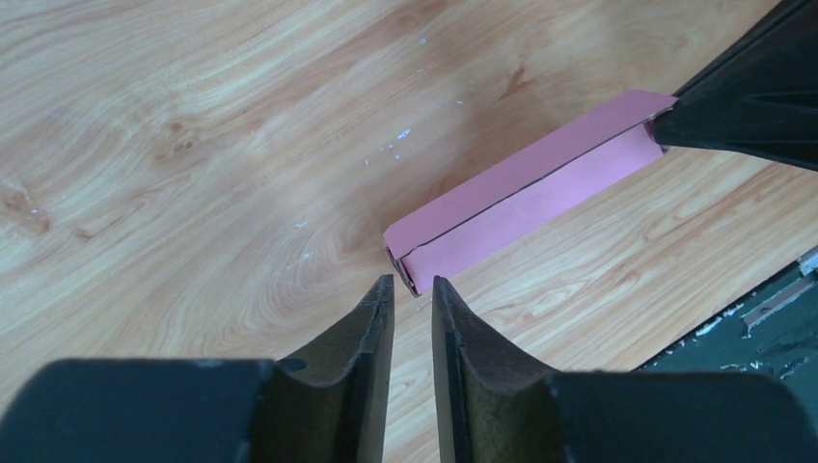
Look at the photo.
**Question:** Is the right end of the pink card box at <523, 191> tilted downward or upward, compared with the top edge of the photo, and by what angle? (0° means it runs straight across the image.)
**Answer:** upward by 30°

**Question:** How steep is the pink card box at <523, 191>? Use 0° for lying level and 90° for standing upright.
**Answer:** 4°

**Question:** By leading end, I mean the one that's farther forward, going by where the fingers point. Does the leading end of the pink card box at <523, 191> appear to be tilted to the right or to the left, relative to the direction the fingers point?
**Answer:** to the right

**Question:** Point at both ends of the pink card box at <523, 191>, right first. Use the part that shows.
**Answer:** <678, 101> and <394, 266>

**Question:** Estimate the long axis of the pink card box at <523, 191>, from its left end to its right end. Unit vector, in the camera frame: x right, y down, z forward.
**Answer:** [0.86, -0.51, -0.02]

